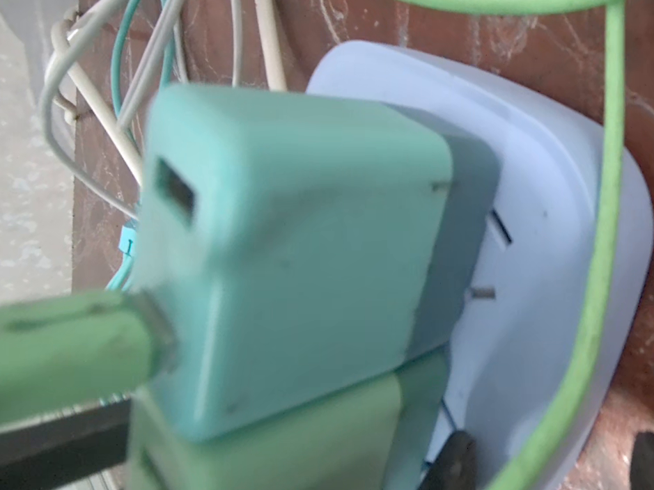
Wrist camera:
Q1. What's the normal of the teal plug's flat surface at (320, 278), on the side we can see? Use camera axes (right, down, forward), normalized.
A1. x=0.48, y=0.47, z=-0.74

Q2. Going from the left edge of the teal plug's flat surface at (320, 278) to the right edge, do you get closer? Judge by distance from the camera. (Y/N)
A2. N

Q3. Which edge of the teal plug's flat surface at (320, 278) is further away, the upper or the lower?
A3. lower

